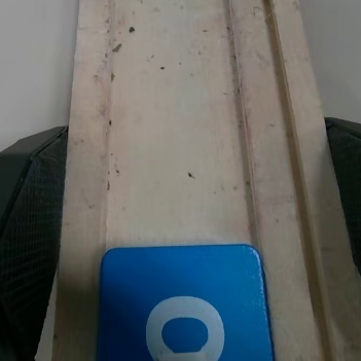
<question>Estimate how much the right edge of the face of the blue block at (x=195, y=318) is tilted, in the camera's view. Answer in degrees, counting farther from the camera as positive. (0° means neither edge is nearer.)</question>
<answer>-2</answer>
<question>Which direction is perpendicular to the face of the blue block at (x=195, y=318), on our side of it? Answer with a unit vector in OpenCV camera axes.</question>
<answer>[-0.08, -0.31, -0.95]</answer>
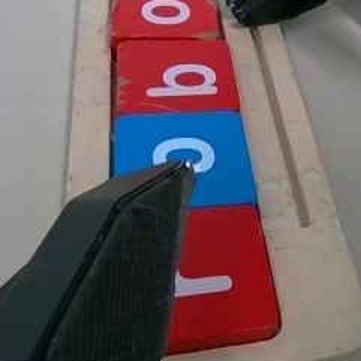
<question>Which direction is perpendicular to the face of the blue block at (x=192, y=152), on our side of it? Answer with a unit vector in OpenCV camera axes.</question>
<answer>[-0.01, -0.63, -0.77]</answer>
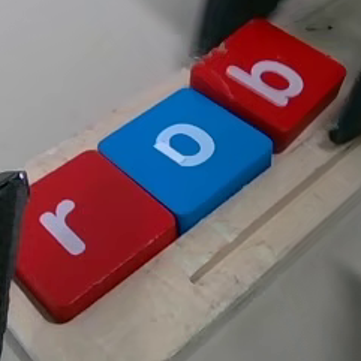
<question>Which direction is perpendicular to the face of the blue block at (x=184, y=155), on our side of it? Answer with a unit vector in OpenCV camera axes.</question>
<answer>[-0.04, -0.65, -0.76]</answer>
